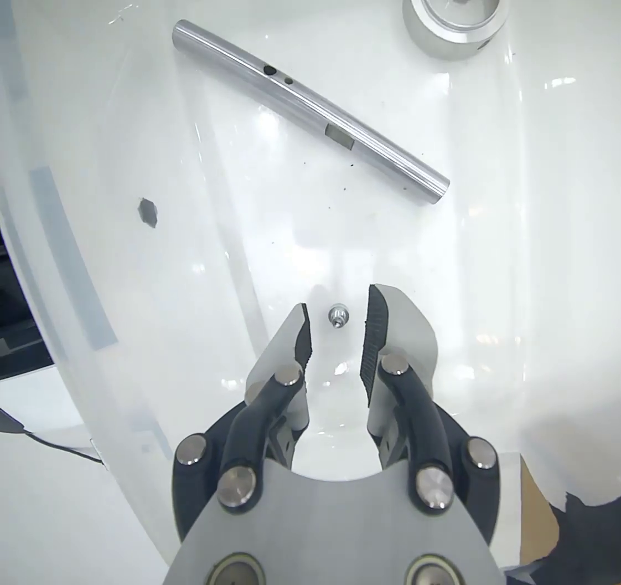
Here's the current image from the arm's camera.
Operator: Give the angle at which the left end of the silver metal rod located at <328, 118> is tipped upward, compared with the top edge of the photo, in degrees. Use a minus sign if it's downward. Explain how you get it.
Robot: Ends: left <174, 27>; right <443, 194>
Result: 32
